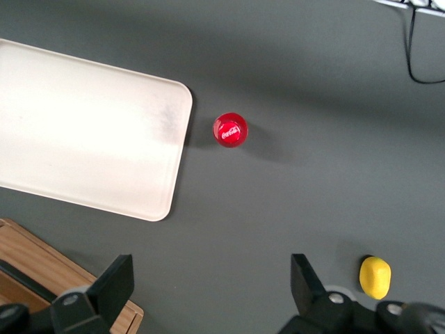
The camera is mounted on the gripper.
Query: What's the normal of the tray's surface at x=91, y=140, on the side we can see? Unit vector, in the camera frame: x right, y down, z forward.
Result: x=-0.01, y=0.16, z=-0.99
